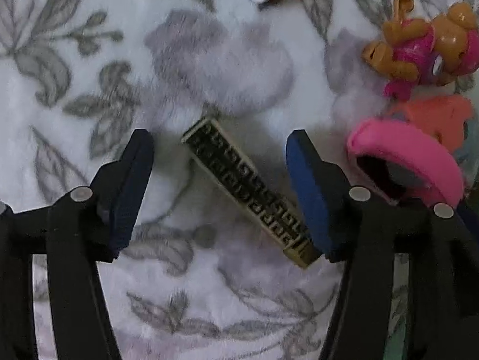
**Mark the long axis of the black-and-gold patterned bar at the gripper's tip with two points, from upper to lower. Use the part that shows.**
(191,126) and (318,258)

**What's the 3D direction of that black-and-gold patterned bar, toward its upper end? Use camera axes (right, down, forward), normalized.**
[-0.64, -0.70, -0.31]

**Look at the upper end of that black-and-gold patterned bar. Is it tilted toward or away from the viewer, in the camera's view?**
Toward.

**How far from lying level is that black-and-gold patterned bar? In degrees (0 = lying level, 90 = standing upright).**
1 deg.

